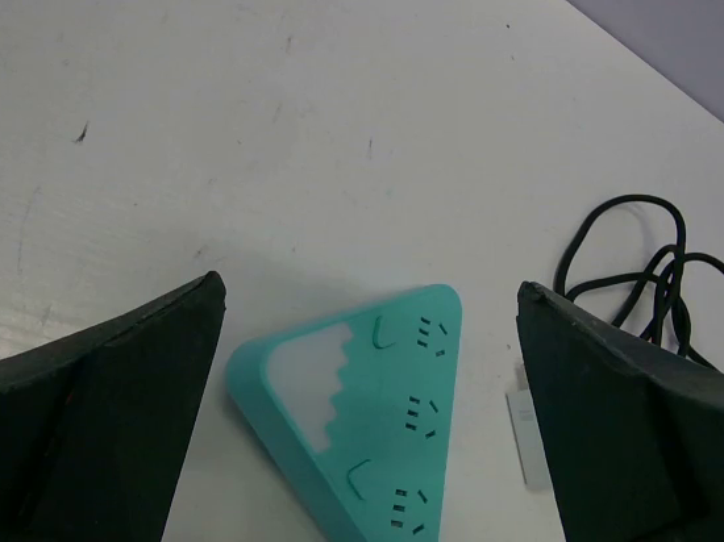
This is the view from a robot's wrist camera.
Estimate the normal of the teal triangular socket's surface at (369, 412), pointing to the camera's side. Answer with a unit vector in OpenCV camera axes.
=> (0.63, -0.21, -0.75)
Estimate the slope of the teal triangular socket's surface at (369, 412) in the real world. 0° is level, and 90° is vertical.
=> 11°
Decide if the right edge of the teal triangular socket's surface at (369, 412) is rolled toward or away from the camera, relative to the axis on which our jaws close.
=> Away
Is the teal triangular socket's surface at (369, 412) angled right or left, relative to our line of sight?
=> Right
